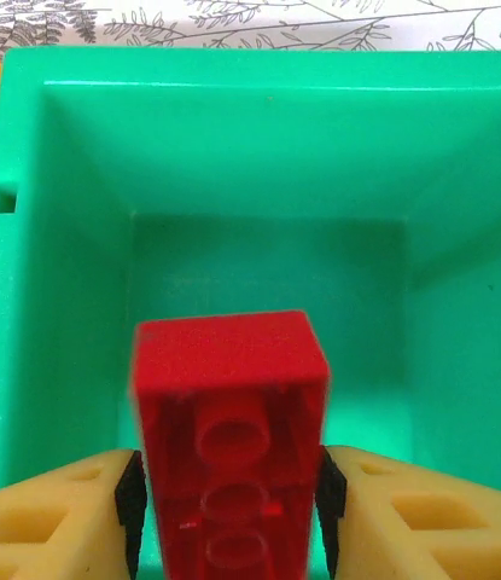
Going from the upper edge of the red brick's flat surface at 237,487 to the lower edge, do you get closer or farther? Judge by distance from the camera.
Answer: farther
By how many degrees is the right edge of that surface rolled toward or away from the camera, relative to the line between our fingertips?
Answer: 2° away from the camera
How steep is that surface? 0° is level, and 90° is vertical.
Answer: 39°
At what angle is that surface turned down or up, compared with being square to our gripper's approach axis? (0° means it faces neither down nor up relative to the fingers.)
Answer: 2° down
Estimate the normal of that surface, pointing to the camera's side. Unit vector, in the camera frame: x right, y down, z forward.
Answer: (0.10, 0.46, -0.88)
